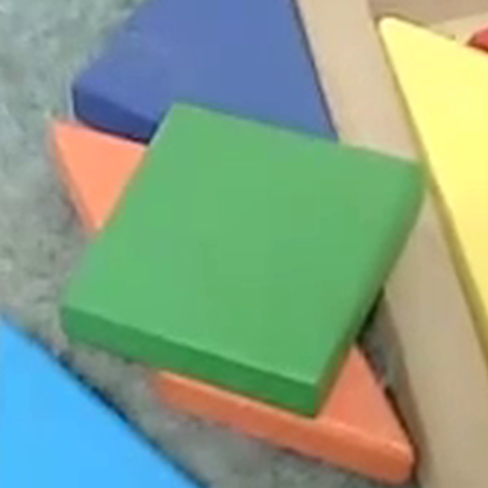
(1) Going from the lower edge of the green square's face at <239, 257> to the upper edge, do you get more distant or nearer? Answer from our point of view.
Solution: more distant
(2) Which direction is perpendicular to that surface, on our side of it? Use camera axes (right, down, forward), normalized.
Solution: x=0.03, y=-0.61, z=-0.79
